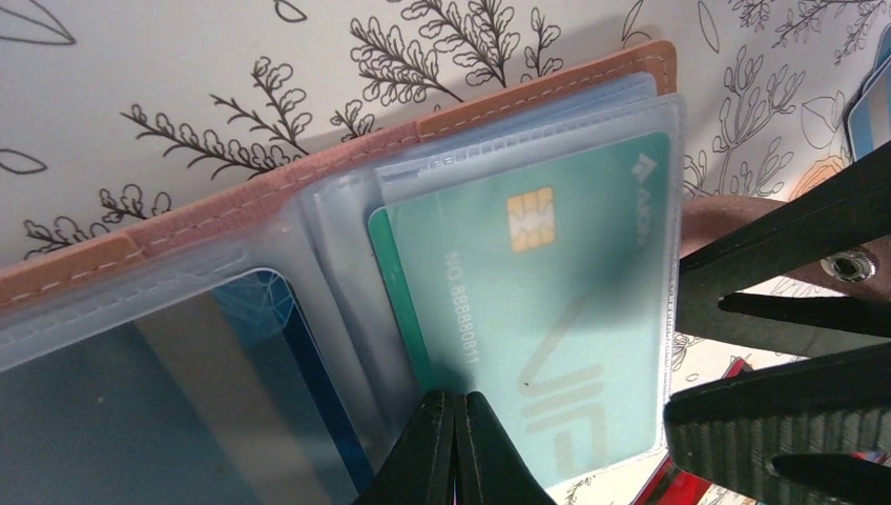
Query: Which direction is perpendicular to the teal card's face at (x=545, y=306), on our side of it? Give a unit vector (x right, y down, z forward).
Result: [0.25, 0.43, -0.86]
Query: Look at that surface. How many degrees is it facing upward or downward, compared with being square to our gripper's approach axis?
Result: 2 degrees down.
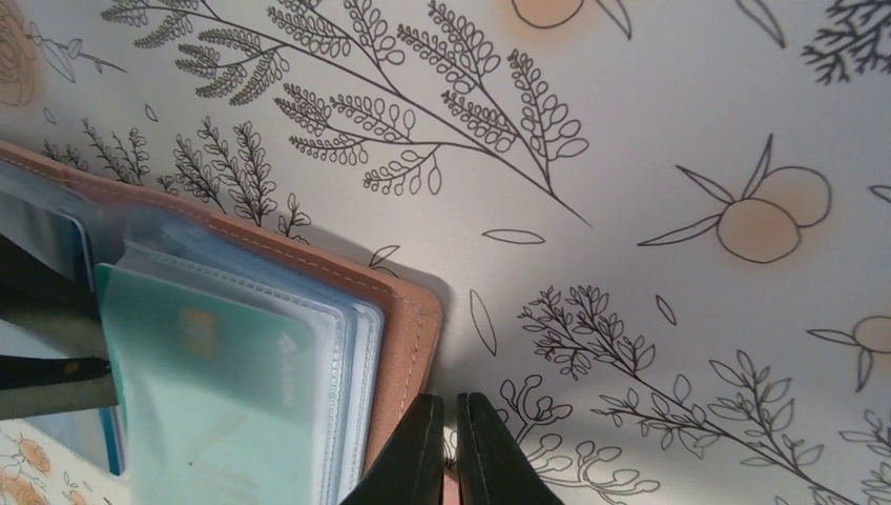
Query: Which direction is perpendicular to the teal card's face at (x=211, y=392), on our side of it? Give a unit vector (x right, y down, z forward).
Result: [-0.30, 0.32, -0.90]
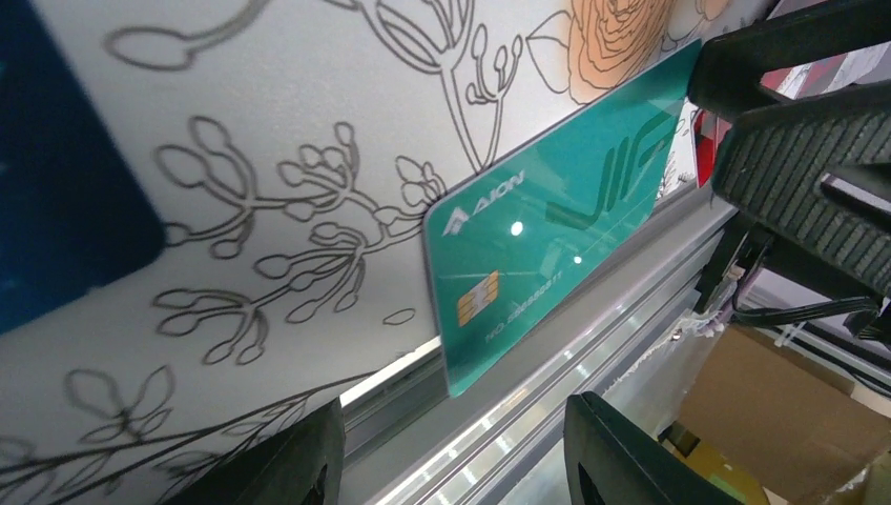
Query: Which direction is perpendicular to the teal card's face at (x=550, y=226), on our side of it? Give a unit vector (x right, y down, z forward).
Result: [0.68, 0.46, -0.56]
